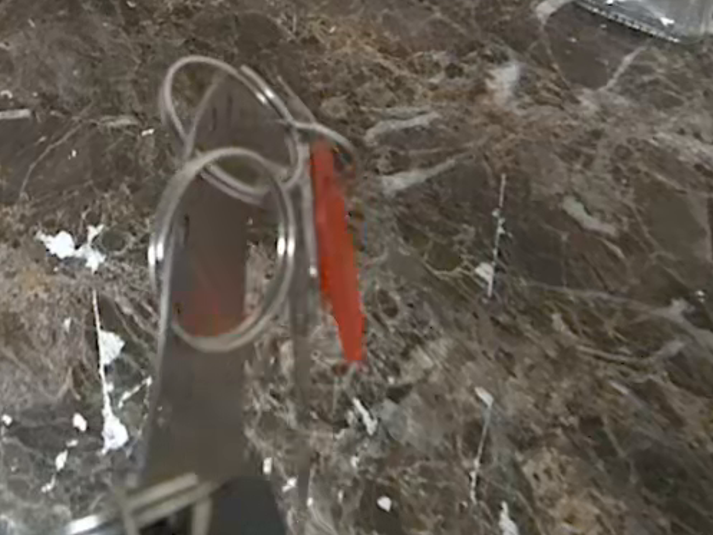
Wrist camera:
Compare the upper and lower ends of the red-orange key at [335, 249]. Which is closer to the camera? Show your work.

Ends: upper [318, 142]; lower [354, 363]
Axis, lower to upper (right, down, forward): (-0.16, -0.94, 0.29)
Result: the lower end

